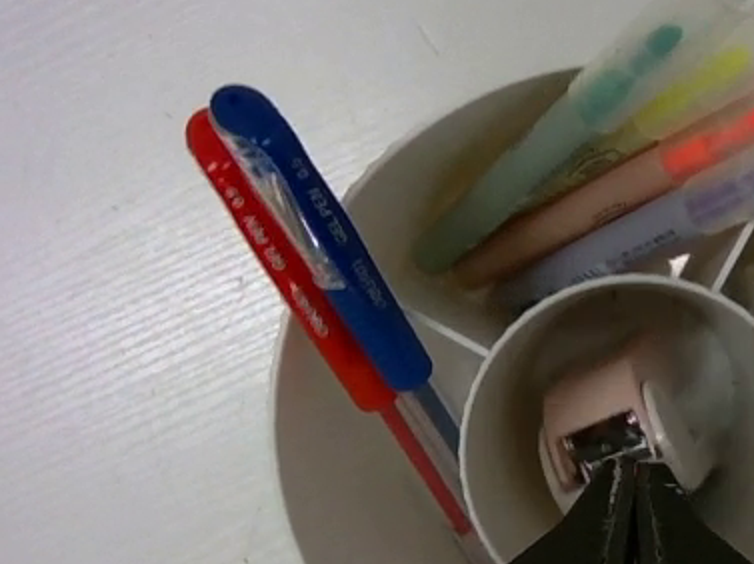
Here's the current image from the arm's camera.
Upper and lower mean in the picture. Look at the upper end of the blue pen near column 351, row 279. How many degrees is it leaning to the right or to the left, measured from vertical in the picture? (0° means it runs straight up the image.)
32 degrees left.
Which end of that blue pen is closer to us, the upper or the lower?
Upper.
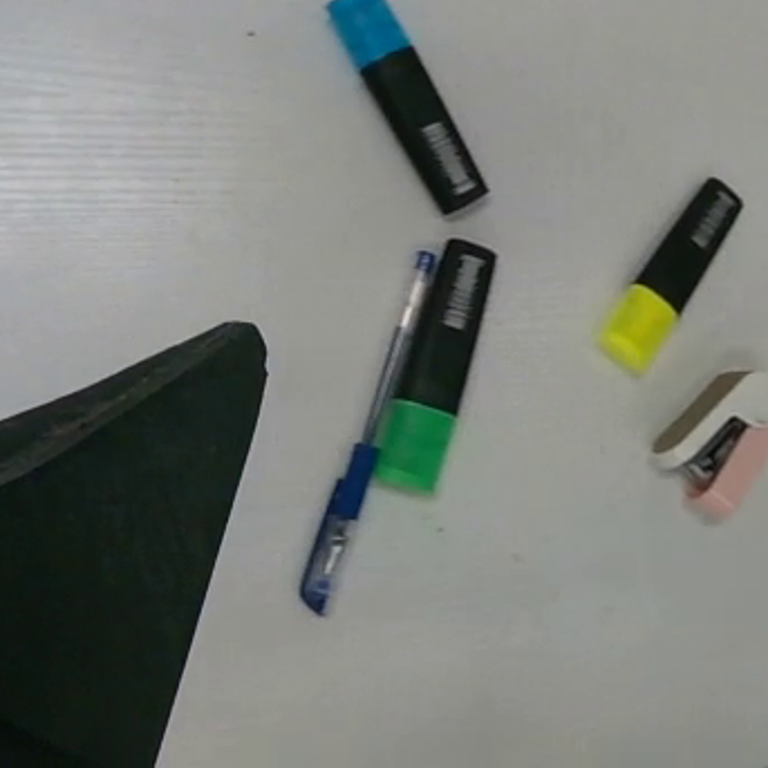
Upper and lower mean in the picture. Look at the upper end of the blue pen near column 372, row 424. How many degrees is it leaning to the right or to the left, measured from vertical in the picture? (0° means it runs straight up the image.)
19 degrees right.
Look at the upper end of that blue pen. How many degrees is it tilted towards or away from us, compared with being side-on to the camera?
7 degrees away.
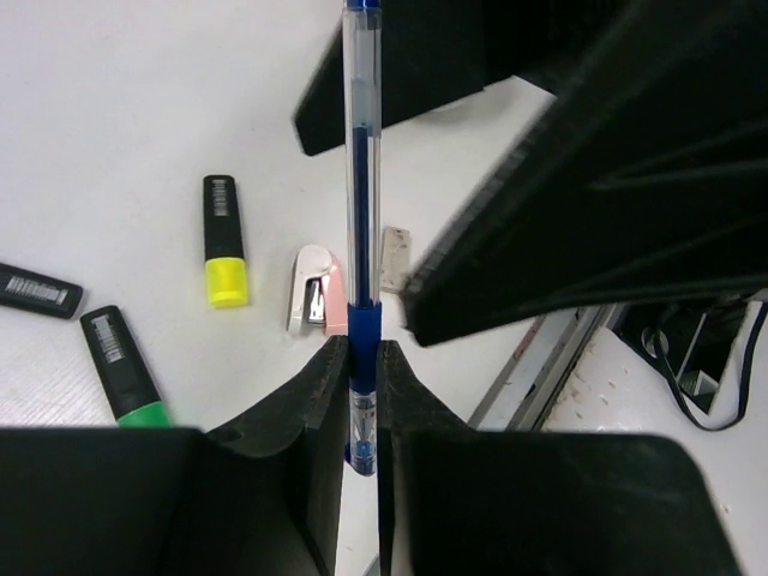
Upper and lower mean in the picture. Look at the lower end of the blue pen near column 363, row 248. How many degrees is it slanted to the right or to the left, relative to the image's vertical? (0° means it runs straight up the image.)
0 degrees.
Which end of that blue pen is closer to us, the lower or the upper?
Upper.
